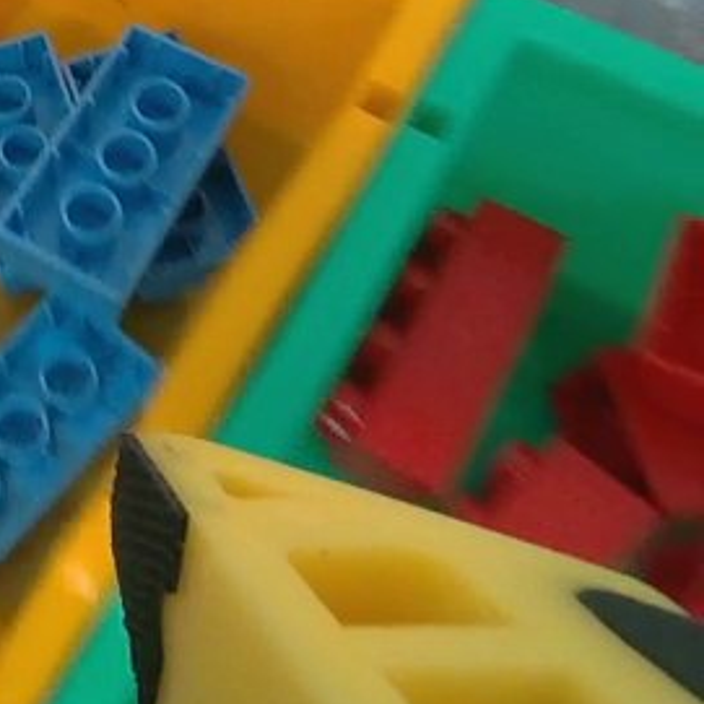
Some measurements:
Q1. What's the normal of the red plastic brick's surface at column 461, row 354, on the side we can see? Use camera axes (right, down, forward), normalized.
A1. x=0.14, y=-0.27, z=-0.95

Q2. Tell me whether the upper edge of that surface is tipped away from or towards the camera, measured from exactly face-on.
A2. away

